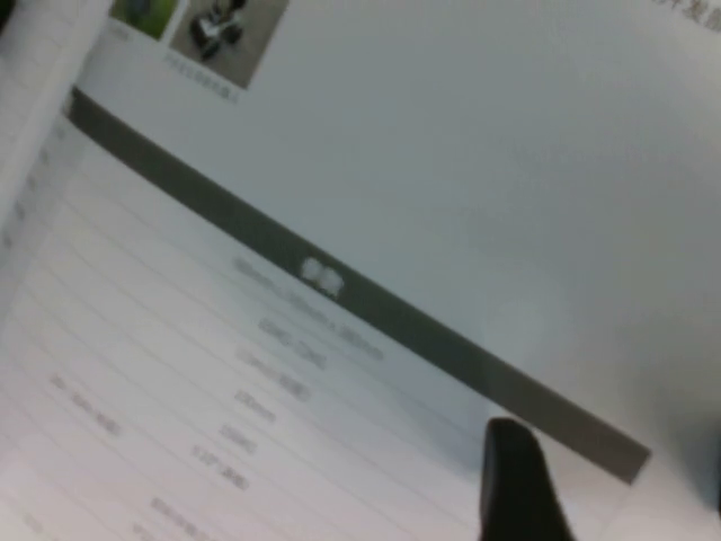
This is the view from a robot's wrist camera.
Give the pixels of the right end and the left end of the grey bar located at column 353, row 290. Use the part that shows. column 640, row 471 and column 64, row 109
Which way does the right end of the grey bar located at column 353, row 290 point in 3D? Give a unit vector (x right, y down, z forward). (0.82, 0.51, -0.26)
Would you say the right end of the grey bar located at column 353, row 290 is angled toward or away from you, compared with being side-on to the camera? Toward me
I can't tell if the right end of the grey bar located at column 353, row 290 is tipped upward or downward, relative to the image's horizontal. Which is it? Downward
